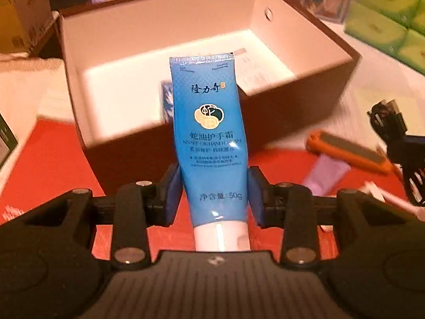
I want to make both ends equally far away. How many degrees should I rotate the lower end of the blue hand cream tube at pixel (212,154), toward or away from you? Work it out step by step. Ends: lower (223,253); upper (201,54)
Axis, upper to lower (right, down, forward): (0.10, 0.94, -0.32)
Result: Turn it away from me by 22 deg.
